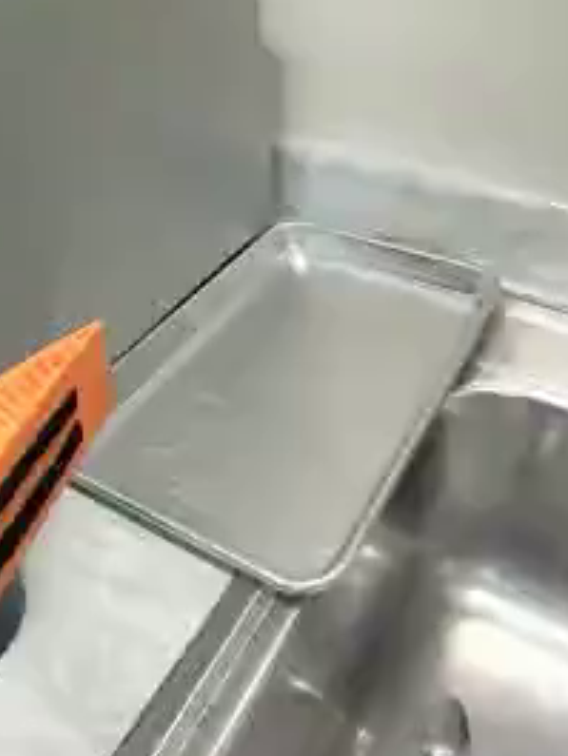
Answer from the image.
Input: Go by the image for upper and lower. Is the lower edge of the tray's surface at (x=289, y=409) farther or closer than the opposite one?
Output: closer
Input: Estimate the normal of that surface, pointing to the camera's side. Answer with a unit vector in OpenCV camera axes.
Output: [-0.09, -0.71, -0.69]
